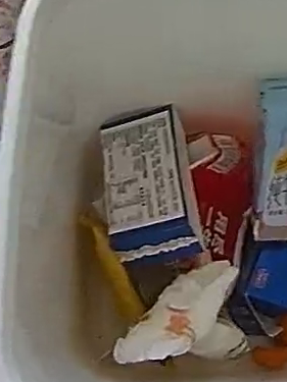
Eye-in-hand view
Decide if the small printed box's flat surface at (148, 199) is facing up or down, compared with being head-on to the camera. up
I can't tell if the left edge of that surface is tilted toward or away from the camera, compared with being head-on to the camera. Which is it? away
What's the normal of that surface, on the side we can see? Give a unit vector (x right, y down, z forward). x=-0.37, y=-0.35, z=-0.86
